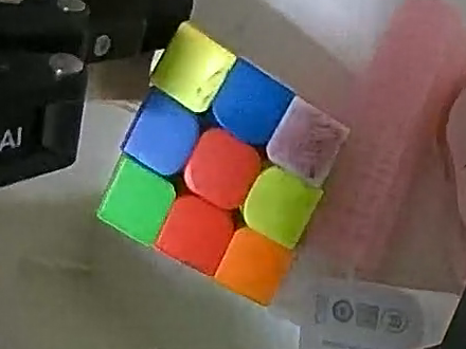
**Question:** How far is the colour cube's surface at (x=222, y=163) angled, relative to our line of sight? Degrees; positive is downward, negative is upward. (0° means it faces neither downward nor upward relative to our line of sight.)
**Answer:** 2

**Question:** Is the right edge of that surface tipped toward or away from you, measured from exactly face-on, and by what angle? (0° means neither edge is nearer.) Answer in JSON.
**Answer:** {"direction": "toward", "degrees": 8}

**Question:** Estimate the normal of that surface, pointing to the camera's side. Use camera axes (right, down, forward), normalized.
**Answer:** [-0.13, 0.06, -0.99]

